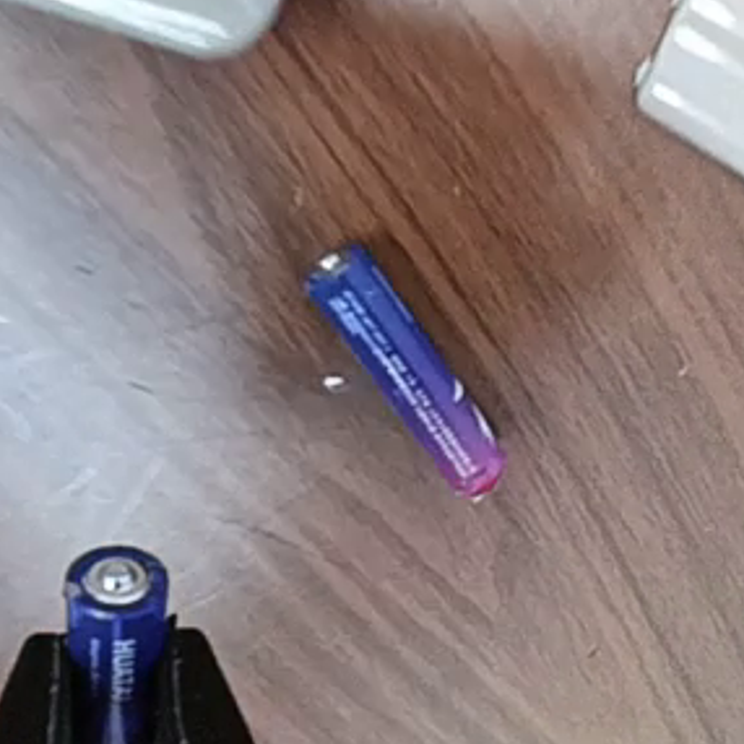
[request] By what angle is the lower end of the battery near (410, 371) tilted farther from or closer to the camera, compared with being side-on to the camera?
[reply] 21 degrees farther
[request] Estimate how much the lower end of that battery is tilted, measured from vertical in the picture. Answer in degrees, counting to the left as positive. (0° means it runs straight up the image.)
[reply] -34
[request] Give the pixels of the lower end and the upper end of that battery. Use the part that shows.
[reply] (490, 490) and (328, 253)
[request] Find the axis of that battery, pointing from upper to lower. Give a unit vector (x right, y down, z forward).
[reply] (0.55, 0.77, 0.33)
